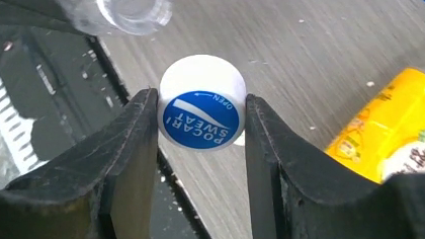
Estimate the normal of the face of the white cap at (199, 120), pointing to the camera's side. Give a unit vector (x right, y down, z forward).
x=0.03, y=0.56, z=-0.83
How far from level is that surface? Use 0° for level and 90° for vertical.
36 deg.
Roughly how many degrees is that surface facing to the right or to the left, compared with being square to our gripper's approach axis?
2 deg to the right.
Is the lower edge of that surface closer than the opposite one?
Nope.
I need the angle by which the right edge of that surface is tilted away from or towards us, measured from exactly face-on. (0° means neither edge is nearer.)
1 deg away from us.
